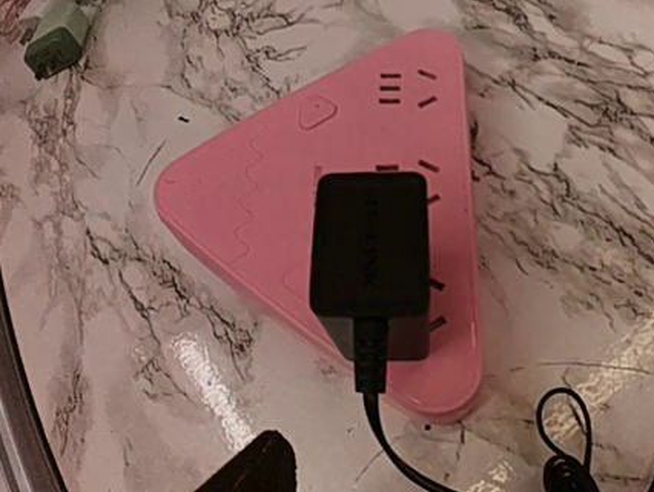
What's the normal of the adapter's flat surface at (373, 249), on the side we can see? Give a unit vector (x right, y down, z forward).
(-0.18, -0.41, -0.89)
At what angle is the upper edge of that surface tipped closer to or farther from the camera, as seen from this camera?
24° farther from the camera
